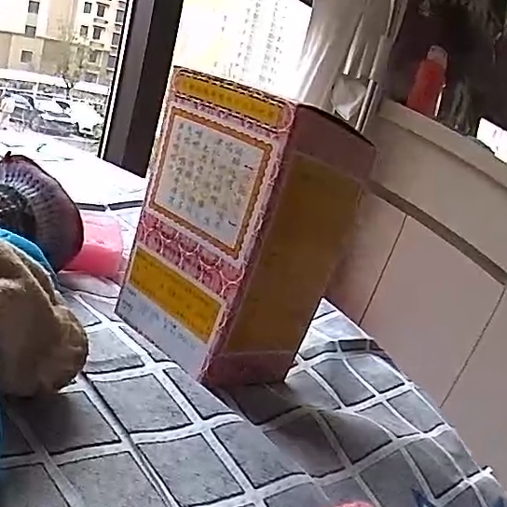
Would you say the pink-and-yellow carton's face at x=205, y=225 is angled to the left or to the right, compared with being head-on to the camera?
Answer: to the left
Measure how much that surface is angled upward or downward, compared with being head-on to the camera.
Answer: upward by 4 degrees
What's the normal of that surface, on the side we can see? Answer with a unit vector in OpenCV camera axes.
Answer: [-0.60, -0.04, -0.80]
